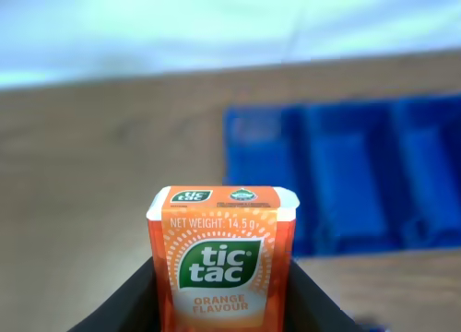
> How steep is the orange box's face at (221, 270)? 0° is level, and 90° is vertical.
34°
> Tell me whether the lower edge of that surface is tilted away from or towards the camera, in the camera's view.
Away from the camera
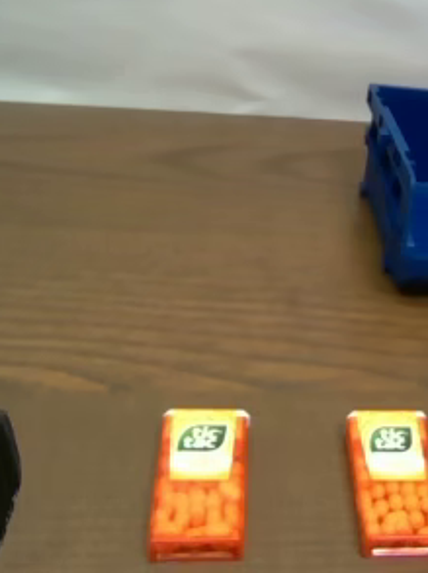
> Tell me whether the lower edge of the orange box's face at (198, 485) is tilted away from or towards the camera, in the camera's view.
Towards the camera
